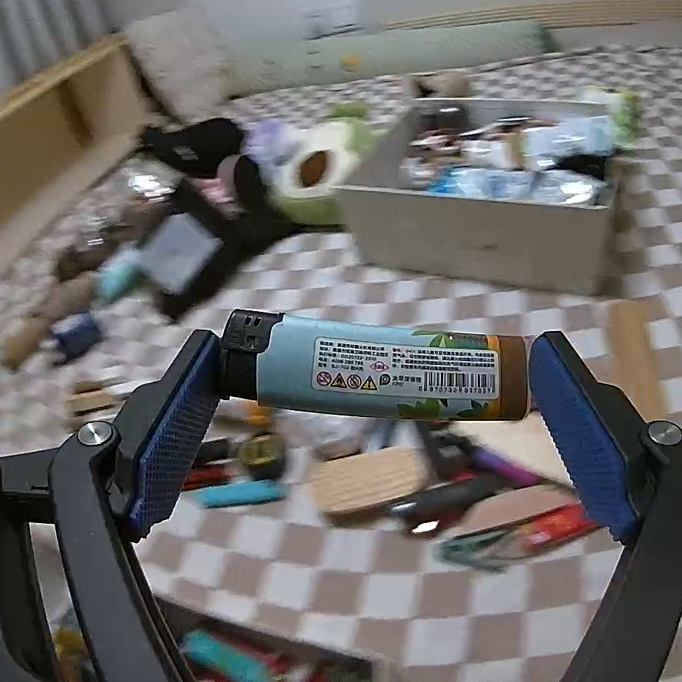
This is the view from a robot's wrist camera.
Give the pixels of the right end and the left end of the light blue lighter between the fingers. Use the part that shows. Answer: column 533, row 381 and column 220, row 351
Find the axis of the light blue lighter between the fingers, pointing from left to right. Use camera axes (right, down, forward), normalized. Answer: x=0.99, y=0.11, z=0.04
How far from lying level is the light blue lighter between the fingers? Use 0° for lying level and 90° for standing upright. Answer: 22°
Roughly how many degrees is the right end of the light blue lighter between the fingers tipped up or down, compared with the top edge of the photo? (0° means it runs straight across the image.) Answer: 5° down
